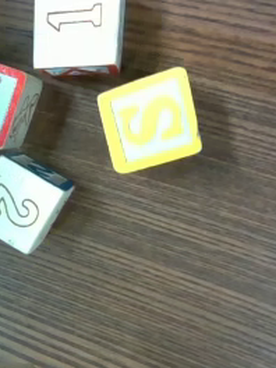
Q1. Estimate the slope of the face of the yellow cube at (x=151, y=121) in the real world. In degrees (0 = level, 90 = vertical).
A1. 1 deg

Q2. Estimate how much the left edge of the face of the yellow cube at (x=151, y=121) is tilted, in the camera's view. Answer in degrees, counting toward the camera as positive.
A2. 0

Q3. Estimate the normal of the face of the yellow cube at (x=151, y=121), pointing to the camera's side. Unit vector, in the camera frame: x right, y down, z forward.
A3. (-0.02, 0.13, -0.99)

